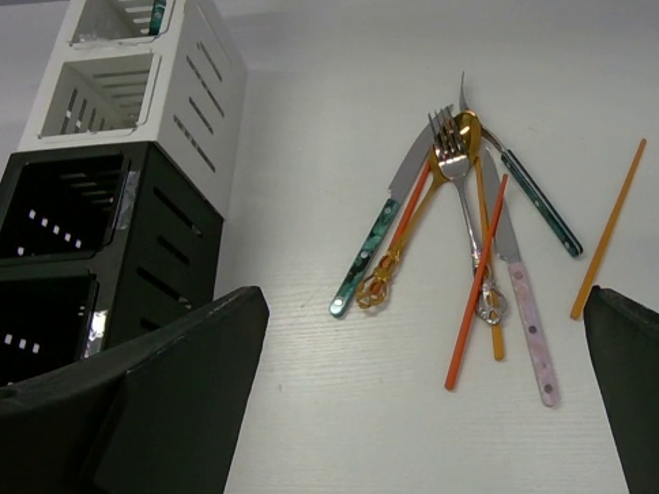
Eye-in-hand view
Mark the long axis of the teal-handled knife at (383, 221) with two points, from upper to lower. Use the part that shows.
(431, 127) and (334, 317)
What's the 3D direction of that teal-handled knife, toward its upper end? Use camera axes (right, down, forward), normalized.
(0.45, -0.84, 0.30)
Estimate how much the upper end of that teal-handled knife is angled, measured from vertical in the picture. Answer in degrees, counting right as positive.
27
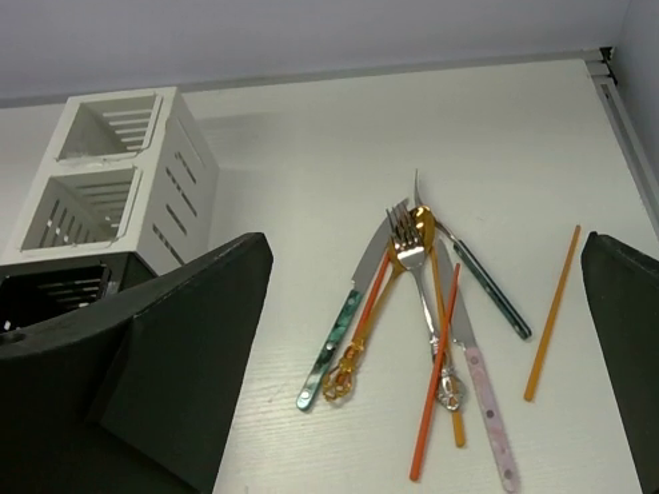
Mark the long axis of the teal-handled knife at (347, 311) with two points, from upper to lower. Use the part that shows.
(388, 220) and (301, 410)
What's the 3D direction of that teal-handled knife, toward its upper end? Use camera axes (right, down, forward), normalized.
(0.41, -0.81, 0.42)
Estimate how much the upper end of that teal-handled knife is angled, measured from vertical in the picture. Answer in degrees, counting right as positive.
25
